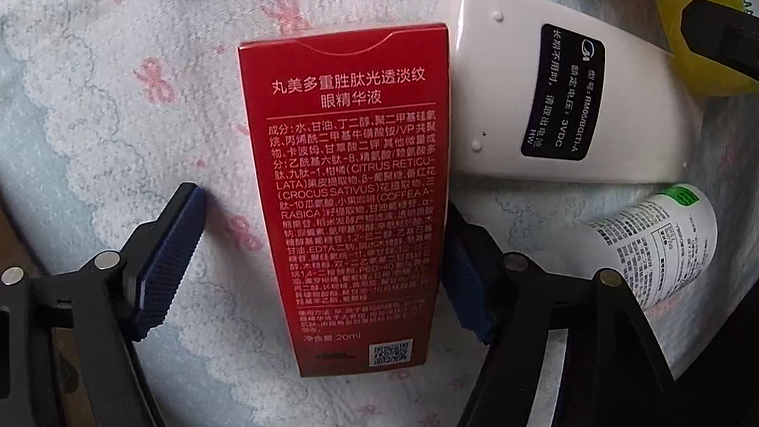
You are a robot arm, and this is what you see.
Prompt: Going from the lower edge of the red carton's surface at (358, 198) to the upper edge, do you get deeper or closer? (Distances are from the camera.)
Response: closer

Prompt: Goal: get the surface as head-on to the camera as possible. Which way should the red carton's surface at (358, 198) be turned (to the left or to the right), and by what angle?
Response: turn it 4° left

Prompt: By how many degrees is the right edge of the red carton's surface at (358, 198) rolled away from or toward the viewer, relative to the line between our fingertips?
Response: 5° toward

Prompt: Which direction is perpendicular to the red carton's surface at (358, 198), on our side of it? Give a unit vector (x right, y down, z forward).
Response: [0.11, 0.50, -0.86]

